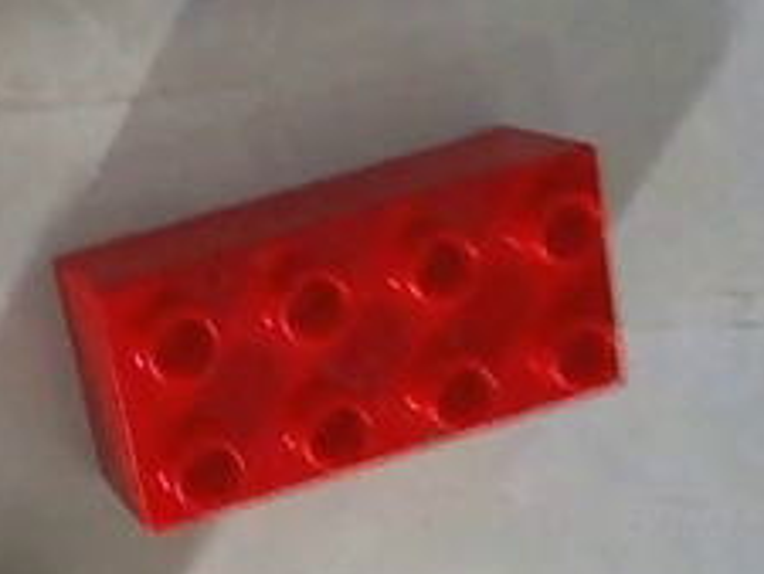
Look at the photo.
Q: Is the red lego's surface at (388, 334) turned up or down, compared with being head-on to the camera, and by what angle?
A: 13 degrees down
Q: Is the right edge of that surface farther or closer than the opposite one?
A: farther
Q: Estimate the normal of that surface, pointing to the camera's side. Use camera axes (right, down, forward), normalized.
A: x=0.45, y=0.16, z=-0.88
